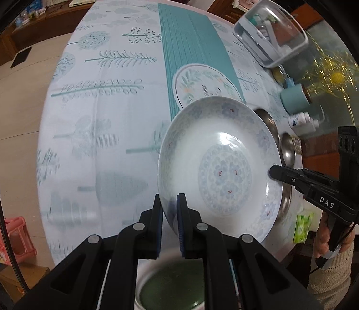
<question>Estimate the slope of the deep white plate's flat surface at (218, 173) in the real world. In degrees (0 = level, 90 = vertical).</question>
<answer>0°</answer>
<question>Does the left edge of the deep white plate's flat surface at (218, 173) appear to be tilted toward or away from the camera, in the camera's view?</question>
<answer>toward</answer>
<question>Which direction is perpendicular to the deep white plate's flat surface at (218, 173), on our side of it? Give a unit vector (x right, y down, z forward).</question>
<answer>x=0.37, y=-0.16, z=-0.92</answer>
